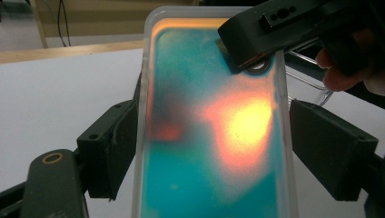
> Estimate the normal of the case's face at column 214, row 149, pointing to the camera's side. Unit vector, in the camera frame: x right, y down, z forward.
x=-0.03, y=-0.35, z=-0.94
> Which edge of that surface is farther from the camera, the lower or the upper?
upper
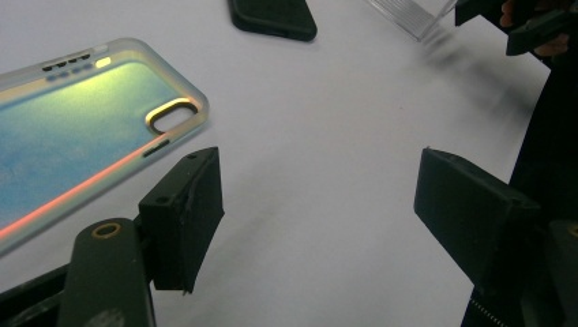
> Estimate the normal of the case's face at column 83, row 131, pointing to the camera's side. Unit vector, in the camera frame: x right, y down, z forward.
x=0.35, y=-0.51, z=-0.79
